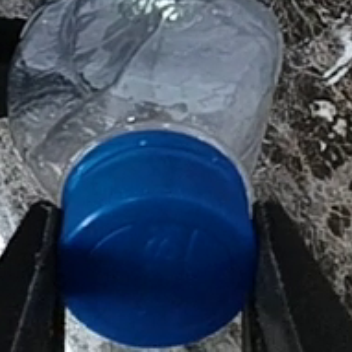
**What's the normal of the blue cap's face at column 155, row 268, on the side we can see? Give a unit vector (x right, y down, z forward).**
x=0.03, y=0.41, z=-0.91

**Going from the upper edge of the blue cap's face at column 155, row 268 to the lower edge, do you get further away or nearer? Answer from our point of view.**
Further away.

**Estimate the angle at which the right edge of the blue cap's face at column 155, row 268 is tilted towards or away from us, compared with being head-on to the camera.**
0 degrees.

